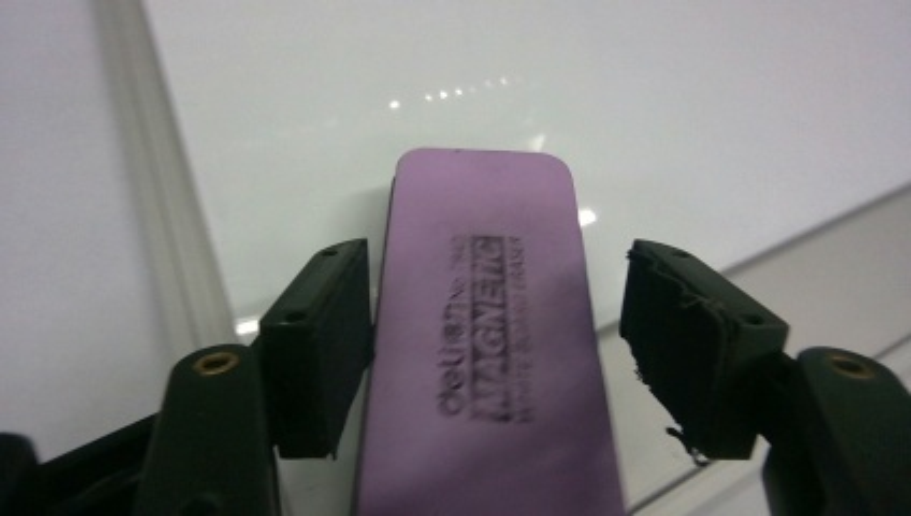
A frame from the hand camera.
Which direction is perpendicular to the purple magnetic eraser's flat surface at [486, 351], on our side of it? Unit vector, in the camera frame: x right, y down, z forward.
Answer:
[0.04, -0.53, -0.85]
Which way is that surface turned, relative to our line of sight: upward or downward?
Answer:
Upward.
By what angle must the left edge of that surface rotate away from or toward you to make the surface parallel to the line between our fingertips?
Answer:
Turn it 3 deg away from me.
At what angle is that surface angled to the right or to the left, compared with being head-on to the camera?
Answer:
6 deg to the right.
